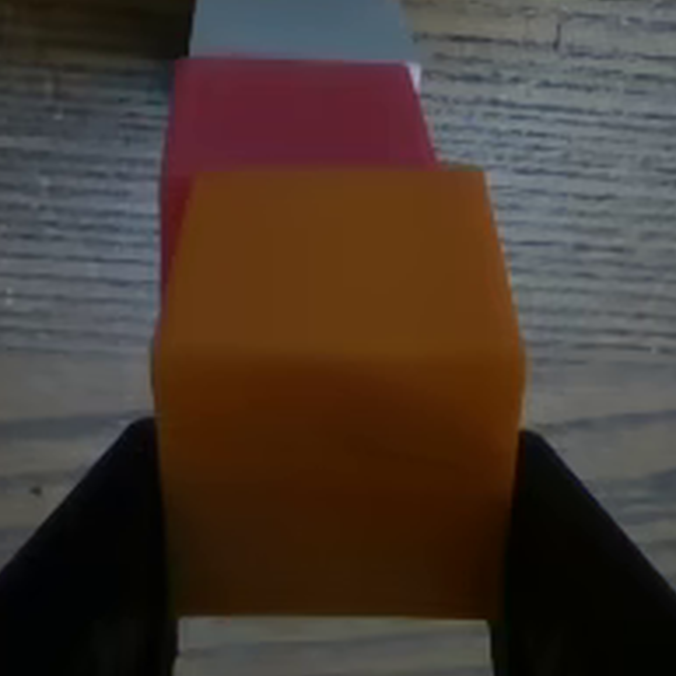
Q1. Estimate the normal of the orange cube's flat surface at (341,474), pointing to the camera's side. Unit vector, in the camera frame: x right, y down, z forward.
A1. (0.01, 0.53, -0.85)

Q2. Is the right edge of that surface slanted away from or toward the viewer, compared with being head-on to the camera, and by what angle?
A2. Away by 1°

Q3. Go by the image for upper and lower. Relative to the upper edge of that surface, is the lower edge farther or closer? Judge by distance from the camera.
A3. Farther

